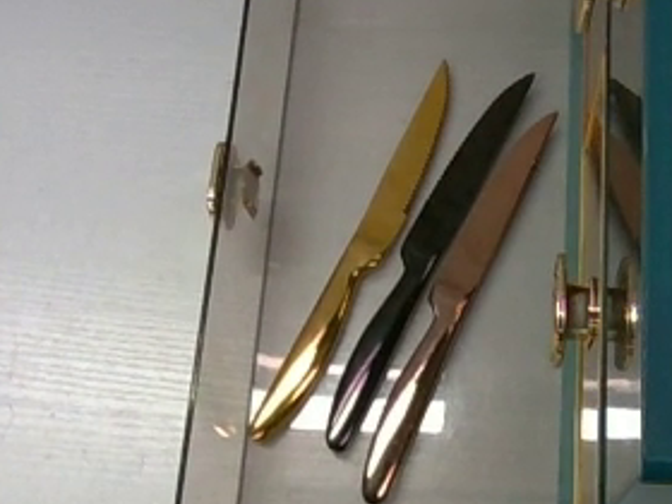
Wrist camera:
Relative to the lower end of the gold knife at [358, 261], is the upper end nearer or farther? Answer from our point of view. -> Farther.
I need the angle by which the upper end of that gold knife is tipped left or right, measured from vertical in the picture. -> Right by 28°.
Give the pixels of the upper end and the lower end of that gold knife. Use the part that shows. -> [459, 72] and [262, 444]
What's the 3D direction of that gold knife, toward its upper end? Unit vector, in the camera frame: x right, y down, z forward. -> (0.46, -0.84, 0.30)
